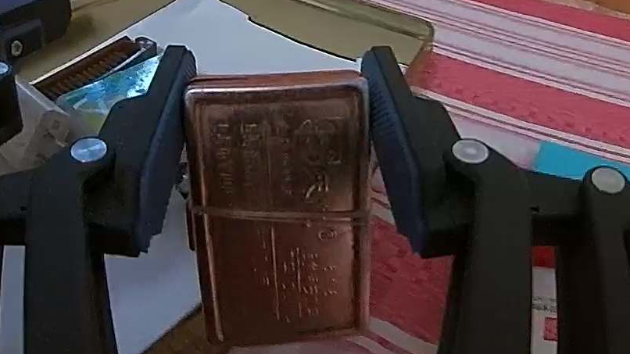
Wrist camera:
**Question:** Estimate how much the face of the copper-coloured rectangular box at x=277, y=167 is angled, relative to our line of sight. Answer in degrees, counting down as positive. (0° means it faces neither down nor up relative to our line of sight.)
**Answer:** 21

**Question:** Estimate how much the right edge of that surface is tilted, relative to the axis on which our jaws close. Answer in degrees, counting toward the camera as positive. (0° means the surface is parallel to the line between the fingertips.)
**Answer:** -1

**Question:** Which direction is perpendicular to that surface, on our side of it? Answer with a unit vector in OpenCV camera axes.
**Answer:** x=0.10, y=0.38, z=-0.92

